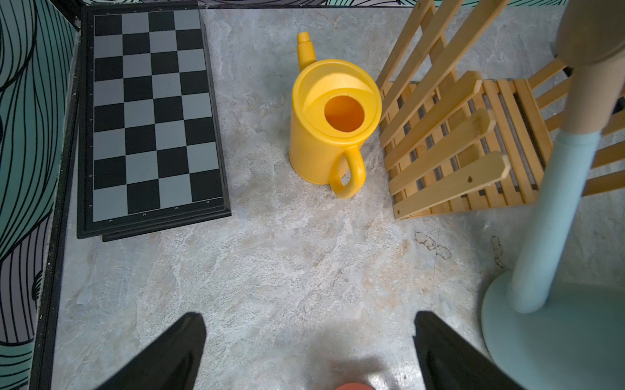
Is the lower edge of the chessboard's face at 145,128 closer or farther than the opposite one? Closer
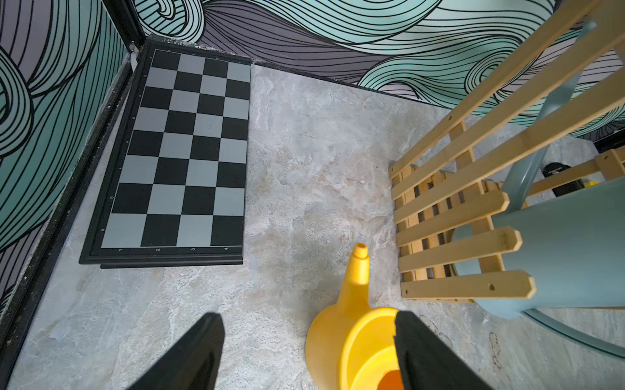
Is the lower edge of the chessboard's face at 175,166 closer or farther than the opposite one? Closer
